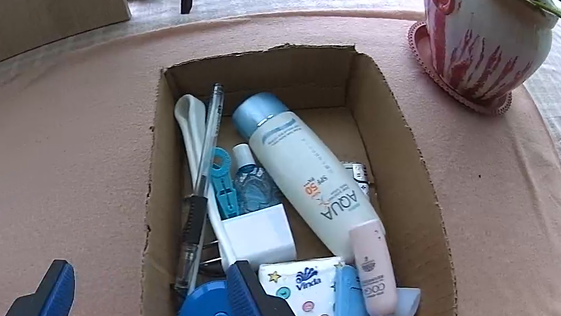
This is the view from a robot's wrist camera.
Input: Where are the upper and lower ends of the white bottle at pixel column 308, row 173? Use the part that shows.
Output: column 245, row 100 and column 365, row 251
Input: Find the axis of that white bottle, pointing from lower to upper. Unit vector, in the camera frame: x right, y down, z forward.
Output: x=-0.57, y=-0.69, z=0.44
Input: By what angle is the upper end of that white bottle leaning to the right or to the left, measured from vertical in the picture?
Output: 38° left.
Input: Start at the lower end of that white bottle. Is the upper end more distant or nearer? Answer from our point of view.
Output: More distant.
